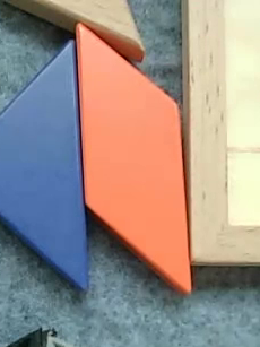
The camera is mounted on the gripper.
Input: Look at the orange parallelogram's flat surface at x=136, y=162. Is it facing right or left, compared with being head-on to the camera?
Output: Right
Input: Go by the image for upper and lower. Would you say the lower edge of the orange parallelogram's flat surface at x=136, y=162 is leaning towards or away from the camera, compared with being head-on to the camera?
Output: Towards the camera
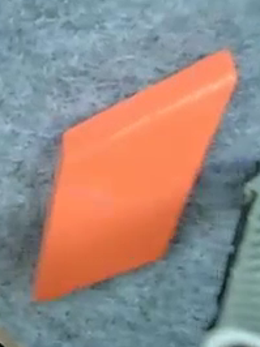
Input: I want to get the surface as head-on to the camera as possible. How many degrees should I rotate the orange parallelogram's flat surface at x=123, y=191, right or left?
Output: Turn it 2° left
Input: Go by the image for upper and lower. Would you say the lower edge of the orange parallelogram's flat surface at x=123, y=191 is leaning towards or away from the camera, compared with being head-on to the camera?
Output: Away from the camera
